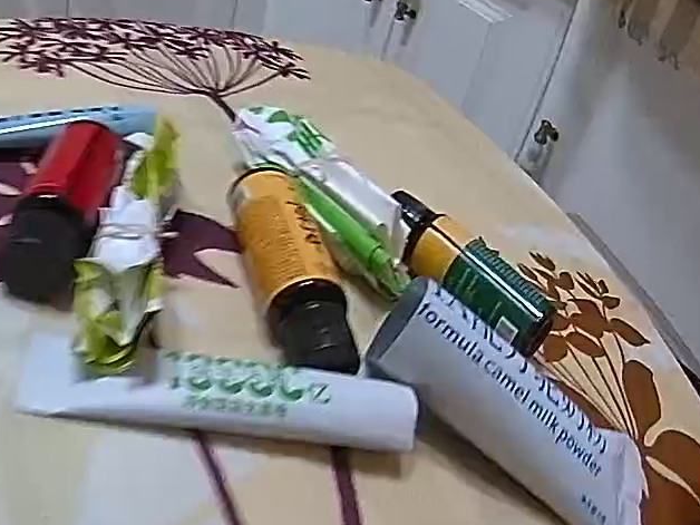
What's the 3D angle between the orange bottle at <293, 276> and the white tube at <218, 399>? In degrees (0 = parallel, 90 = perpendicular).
78 deg
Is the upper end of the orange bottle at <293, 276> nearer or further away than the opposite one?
further away
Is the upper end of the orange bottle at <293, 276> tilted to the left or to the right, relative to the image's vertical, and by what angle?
22 deg left
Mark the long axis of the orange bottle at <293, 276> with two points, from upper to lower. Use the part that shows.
<249, 172> and <332, 382>
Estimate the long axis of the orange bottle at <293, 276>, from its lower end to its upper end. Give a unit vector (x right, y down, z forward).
(-0.34, -0.73, 0.59)
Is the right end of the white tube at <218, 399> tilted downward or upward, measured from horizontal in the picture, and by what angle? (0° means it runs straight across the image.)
5 deg down
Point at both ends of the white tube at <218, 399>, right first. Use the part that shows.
<416, 416> and <17, 385>
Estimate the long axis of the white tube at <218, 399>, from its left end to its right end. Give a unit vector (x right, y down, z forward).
(0.95, 0.08, 0.30)
